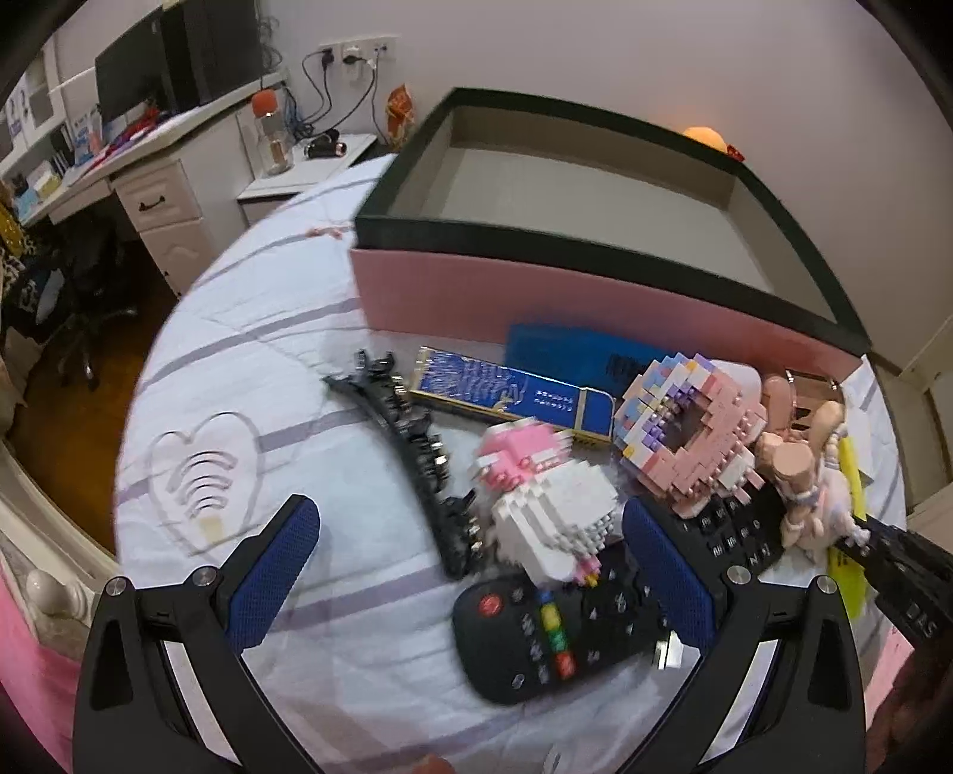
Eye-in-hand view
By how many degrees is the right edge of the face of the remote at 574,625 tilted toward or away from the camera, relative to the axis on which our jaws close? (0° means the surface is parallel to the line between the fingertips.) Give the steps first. Normal (right, down, forward): [0.06, -0.52, -0.85]
Line between the fingertips: [1.00, 0.01, 0.04]
Result: Away from the camera by 1 degree.
